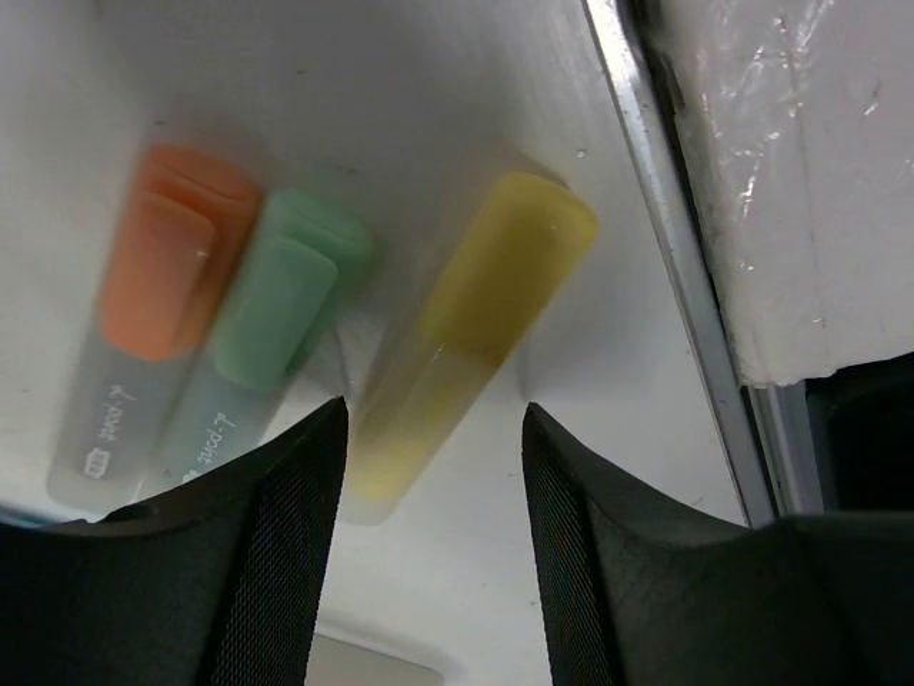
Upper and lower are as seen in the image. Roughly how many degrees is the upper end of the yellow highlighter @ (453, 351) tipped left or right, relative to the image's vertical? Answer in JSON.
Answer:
{"direction": "right", "degrees": 33}
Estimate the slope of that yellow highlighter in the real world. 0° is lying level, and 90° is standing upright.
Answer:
1°
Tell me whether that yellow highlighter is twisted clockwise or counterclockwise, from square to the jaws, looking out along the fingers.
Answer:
clockwise
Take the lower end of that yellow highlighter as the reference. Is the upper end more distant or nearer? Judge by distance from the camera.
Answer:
nearer
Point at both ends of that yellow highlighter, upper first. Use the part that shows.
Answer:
(561, 186) and (344, 517)
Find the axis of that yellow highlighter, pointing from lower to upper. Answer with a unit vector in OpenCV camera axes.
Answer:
[0.46, -0.70, -0.55]
